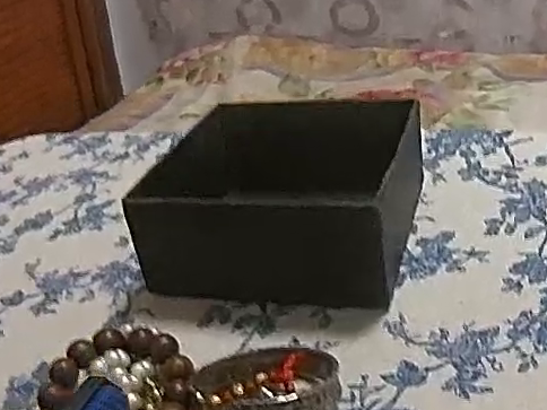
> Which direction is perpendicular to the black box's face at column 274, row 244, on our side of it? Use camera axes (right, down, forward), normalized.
[-0.31, 0.50, -0.81]
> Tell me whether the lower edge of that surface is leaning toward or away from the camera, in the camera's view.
away from the camera
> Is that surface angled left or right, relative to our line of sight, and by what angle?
left by 21 deg
